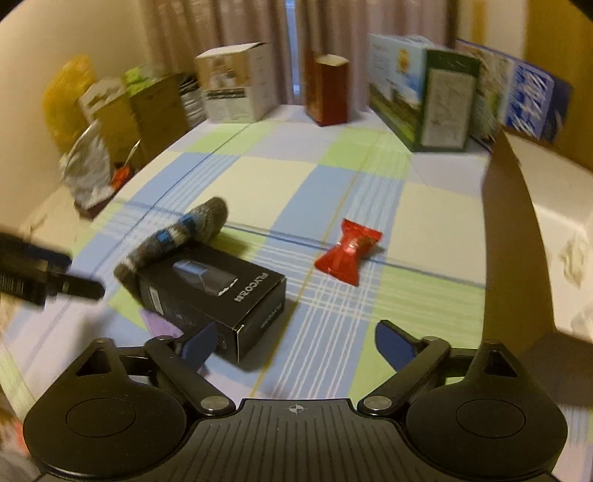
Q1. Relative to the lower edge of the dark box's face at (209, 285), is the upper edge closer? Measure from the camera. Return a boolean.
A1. False

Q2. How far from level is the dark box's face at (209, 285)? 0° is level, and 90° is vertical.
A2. 14 degrees.

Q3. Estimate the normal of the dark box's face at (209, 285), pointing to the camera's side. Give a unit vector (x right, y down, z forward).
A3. [0.04, -0.83, -0.55]

